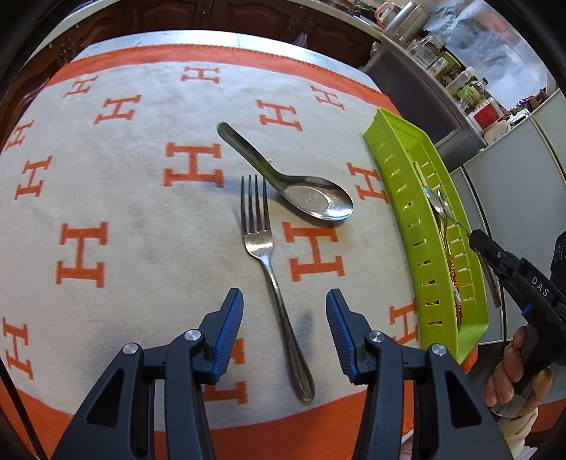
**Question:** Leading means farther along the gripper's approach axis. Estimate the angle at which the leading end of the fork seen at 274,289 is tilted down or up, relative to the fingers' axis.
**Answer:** 60° up

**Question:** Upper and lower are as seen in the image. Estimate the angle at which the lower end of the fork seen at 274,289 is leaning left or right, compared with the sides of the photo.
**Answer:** 17° right

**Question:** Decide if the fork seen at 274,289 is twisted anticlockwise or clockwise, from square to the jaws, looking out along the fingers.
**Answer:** anticlockwise

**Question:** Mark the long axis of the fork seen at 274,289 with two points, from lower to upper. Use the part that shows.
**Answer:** 310,401 and 242,175

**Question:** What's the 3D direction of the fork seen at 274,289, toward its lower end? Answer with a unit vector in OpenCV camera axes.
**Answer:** x=0.29, y=0.91, z=-0.29

